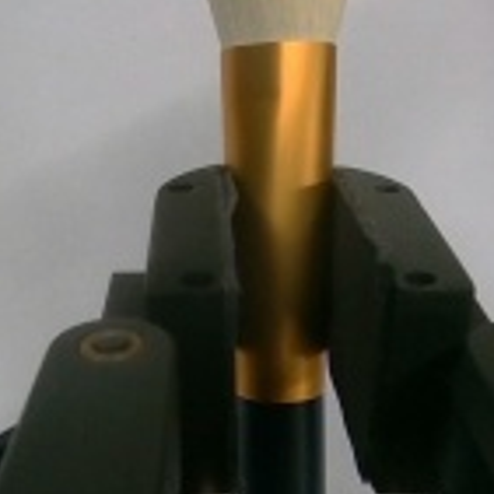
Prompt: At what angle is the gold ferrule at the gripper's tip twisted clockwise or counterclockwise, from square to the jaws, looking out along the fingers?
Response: 2° counterclockwise

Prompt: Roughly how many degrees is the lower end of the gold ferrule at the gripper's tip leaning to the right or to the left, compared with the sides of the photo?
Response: 1° to the right

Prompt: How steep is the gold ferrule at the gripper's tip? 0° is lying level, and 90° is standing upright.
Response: 16°

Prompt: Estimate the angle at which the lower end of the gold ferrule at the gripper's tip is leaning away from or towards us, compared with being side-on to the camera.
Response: 6° away from us

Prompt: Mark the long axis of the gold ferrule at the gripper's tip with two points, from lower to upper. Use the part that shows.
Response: [286, 401] and [278, 45]

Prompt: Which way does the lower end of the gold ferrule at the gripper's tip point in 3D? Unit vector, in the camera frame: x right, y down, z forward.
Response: x=0.03, y=0.99, z=0.12

